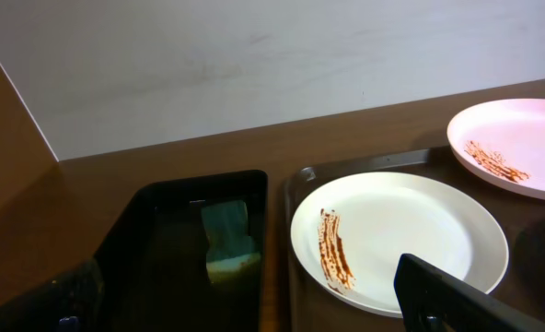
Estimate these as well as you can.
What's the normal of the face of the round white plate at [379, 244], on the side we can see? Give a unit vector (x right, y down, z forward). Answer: x=-0.17, y=-0.84, z=-0.52
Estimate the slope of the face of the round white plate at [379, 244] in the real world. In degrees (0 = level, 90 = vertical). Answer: 1 degree
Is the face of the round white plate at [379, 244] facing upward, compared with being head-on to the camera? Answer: yes
